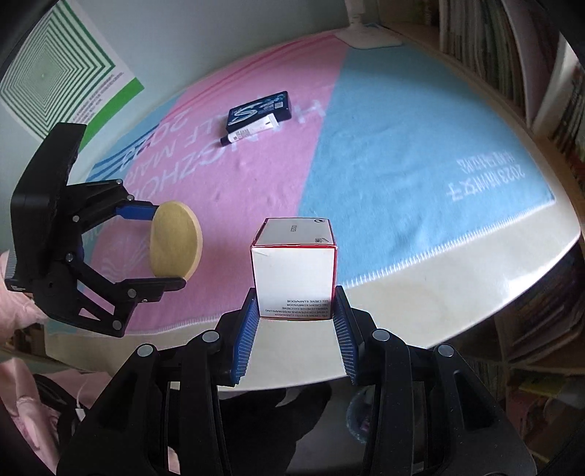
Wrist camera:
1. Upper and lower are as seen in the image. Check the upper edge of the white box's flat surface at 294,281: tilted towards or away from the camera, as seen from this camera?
Towards.
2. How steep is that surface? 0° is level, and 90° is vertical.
45°.
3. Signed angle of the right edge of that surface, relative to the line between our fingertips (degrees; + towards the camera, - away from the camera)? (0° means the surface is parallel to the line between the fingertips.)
4
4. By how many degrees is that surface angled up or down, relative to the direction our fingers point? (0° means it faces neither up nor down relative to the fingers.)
8° down.
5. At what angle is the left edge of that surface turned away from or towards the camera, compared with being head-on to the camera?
5° away.
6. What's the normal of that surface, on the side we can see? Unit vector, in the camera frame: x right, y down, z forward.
(-0.08, 0.38, -0.92)
